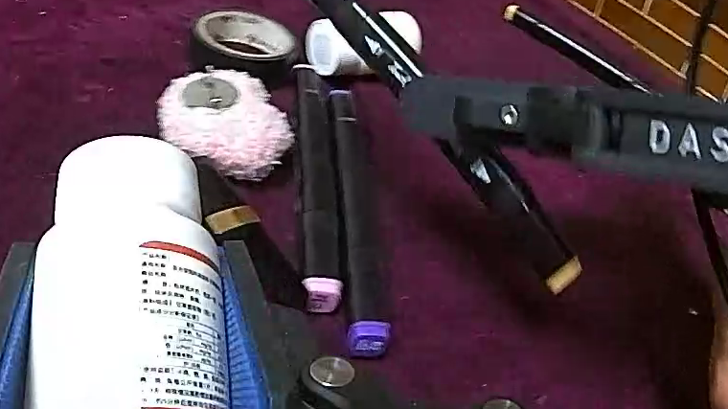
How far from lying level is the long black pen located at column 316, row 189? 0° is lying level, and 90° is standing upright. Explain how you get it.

Ends: lower column 320, row 313; upper column 306, row 65
Axis, upper to lower (right, down, forward): x=0.10, y=0.72, z=-0.69
Up: x=0.31, y=-0.70, z=-0.64
Result: 1 degree.

